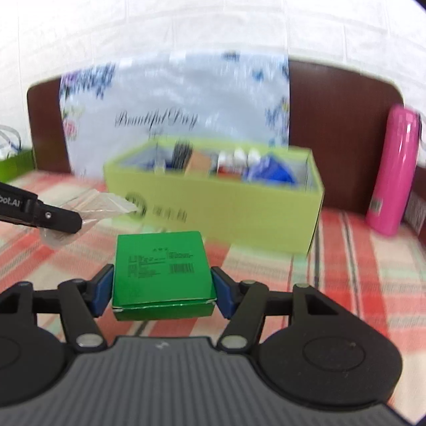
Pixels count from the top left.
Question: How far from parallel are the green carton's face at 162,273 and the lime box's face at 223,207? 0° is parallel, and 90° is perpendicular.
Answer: 84°.

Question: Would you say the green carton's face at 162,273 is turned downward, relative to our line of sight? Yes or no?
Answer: No.

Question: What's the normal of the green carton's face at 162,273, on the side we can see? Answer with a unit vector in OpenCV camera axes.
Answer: (0.10, -0.76, -0.64)

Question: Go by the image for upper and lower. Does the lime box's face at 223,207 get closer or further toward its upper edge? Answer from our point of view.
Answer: Closer.

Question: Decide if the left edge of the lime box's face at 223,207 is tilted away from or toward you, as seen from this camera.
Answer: Away.

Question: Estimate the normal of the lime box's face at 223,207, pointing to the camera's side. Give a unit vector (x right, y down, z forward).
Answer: (-0.28, 0.51, -0.81)

